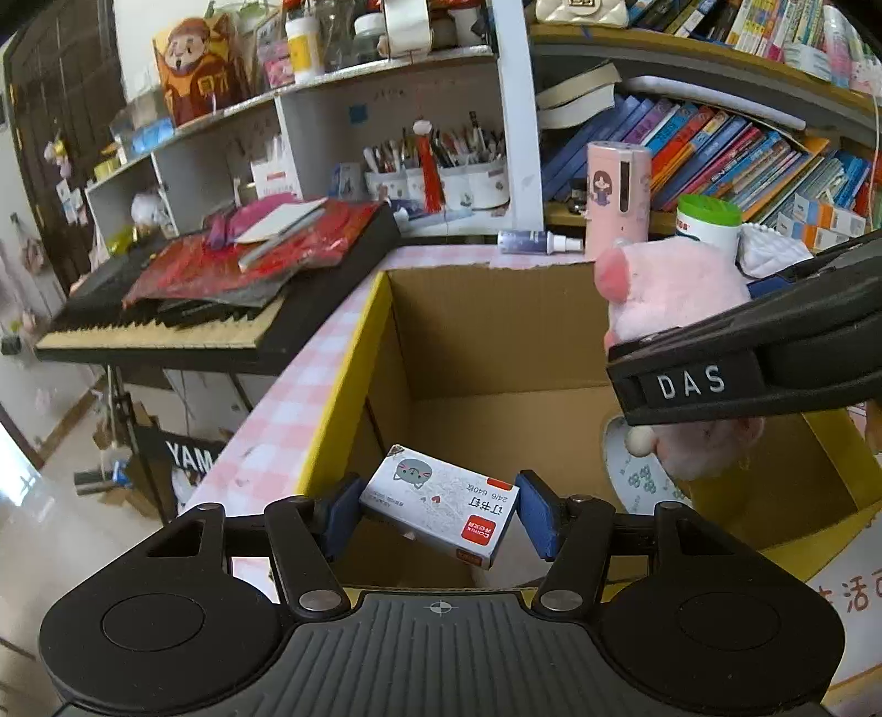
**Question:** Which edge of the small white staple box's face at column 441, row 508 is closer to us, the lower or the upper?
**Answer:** Lower.

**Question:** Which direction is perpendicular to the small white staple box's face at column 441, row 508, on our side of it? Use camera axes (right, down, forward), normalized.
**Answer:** (-0.05, -0.76, -0.64)

